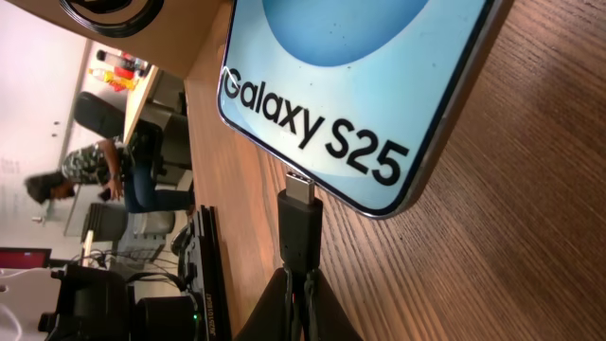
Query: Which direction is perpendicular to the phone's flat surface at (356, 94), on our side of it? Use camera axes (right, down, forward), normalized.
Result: [-0.69, 0.09, -0.72]
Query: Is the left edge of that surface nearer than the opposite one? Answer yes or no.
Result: No
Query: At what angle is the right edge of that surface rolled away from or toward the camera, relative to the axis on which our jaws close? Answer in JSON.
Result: {"direction": "toward", "degrees": 44}
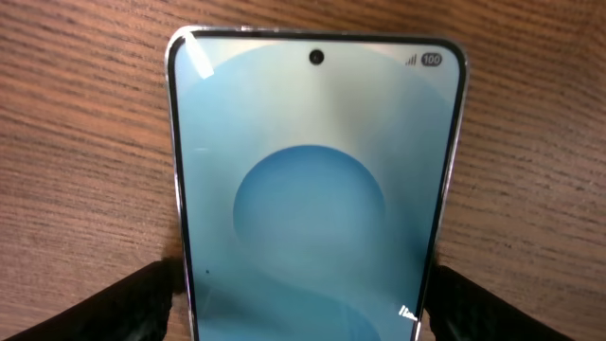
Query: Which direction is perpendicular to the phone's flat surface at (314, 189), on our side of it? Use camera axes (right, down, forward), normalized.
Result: [0.01, 0.28, -0.96]
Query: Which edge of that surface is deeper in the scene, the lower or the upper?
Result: Lower
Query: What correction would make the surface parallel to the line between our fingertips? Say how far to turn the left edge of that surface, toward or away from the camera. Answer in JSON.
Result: {"turn": "away", "degrees": 1}
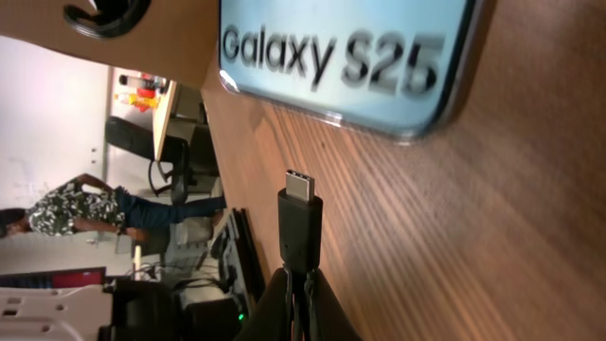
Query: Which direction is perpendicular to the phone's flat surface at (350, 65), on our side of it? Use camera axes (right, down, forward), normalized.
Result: [-0.72, 0.18, -0.67]
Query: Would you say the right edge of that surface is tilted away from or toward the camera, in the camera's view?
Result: Toward
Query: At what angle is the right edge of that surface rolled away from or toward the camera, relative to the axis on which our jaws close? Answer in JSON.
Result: {"direction": "toward", "degrees": 46}
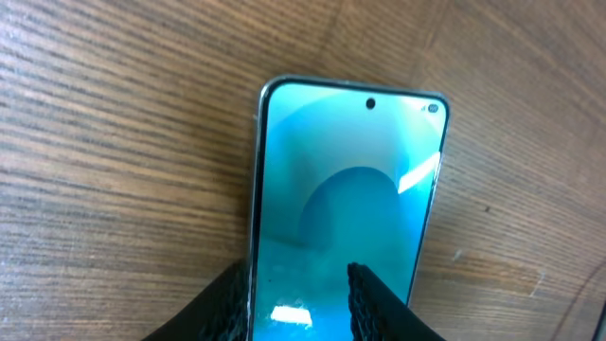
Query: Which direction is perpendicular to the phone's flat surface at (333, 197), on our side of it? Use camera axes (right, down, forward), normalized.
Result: [0.35, 0.24, -0.90]
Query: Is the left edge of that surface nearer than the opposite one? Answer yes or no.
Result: Yes
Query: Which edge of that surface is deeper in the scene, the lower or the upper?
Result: Lower
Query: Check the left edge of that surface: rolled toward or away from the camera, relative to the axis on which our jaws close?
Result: Toward
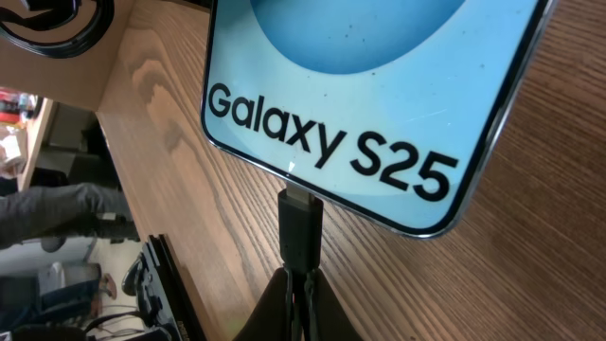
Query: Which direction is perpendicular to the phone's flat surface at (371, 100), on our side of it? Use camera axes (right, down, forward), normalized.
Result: [-0.56, 0.15, -0.82]
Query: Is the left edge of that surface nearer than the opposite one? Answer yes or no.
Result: No
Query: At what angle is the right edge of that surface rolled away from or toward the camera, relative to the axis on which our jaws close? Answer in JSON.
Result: {"direction": "toward", "degrees": 34}
